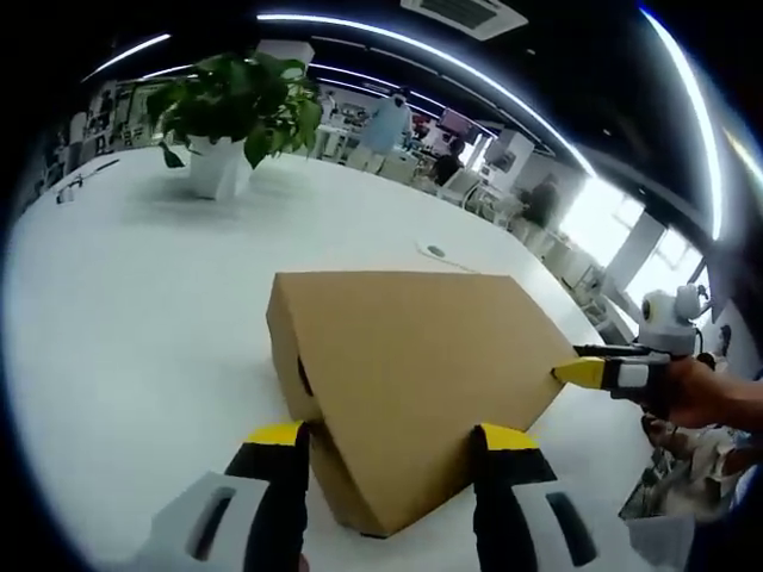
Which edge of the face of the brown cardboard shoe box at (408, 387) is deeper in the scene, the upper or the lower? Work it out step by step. Normal (right, down, forward): x=0.35, y=-0.73, z=-0.59
Result: upper
